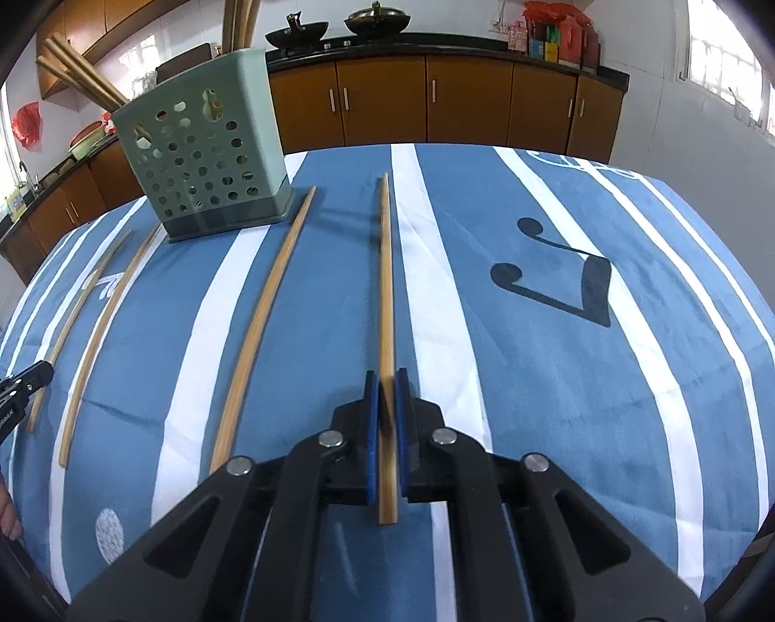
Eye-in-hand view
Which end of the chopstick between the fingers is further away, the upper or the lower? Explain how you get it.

Ends: lower (388, 524); upper (385, 173)
Axis, upper to lower (right, down, forward): [0.01, 0.76, -0.65]
Result: upper

